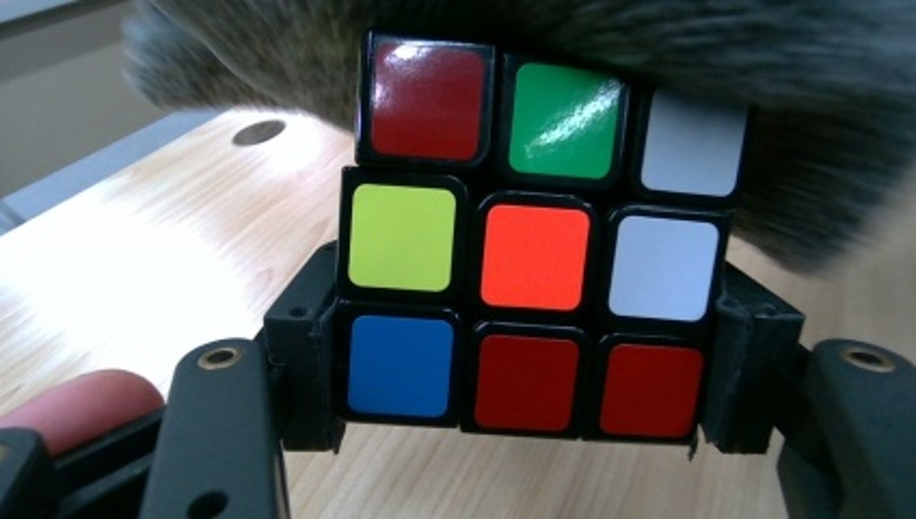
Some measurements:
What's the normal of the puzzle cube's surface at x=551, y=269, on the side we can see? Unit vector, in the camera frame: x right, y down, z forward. x=-0.01, y=0.13, z=-0.99
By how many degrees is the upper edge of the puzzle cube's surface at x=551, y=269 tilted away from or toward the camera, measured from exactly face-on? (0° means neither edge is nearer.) toward the camera by 9 degrees
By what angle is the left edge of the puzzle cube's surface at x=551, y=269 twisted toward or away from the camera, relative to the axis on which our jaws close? away from the camera by 1 degree
